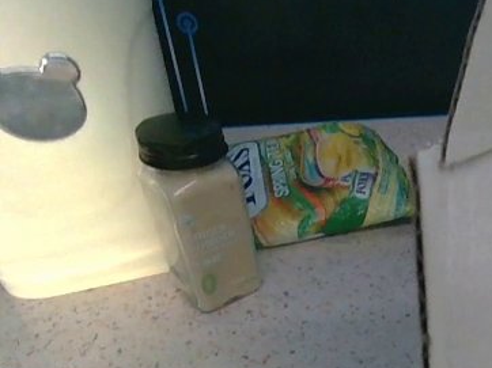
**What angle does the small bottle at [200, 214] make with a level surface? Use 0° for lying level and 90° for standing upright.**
86 degrees

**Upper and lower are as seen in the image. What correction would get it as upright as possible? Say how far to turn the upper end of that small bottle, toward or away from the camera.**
turn it toward the camera by 4 degrees

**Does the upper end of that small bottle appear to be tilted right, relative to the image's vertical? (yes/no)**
no

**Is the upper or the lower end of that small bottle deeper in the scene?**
lower

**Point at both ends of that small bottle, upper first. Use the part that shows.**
[173, 113] and [225, 307]

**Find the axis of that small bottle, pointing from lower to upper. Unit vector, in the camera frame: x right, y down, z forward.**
x=-0.15, y=-0.90, z=-0.40

